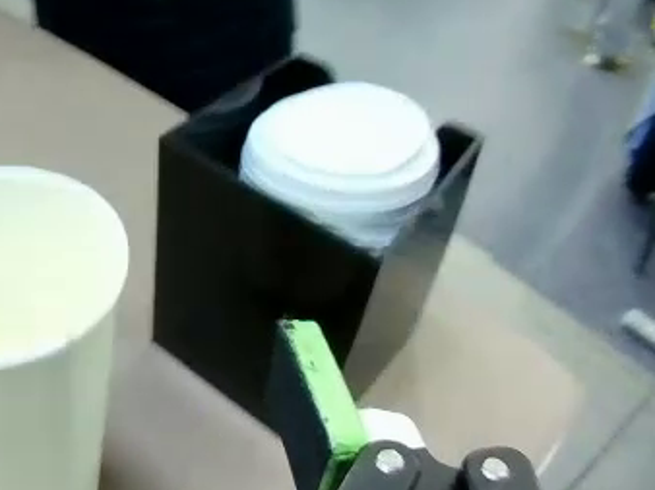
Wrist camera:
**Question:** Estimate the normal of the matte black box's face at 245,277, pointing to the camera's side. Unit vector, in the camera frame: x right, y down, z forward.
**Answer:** x=-0.52, y=0.50, z=-0.69

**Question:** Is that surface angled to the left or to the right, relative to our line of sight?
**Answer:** To the left.

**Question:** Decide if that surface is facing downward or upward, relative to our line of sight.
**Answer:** Downward.

